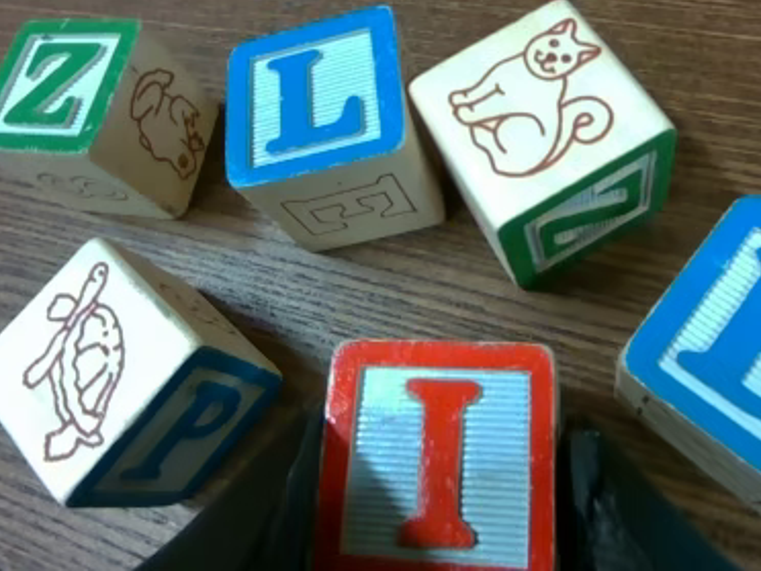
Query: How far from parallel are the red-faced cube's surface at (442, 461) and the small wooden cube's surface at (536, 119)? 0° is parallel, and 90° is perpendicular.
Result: 6 deg.
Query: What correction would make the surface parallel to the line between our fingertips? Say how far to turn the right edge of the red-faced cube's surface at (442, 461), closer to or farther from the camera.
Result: Turn it 6 deg farther from the camera.
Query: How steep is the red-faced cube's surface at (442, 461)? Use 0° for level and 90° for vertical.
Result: 6 deg.
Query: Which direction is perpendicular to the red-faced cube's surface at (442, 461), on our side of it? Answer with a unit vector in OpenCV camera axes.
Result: [-0.20, -0.29, -0.94]
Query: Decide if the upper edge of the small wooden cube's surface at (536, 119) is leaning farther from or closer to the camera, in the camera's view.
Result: Farther.
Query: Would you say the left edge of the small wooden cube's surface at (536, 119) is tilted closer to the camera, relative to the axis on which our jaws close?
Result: Nope.
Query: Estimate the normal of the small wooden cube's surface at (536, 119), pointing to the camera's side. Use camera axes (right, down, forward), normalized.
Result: [-0.30, -0.29, -0.91]
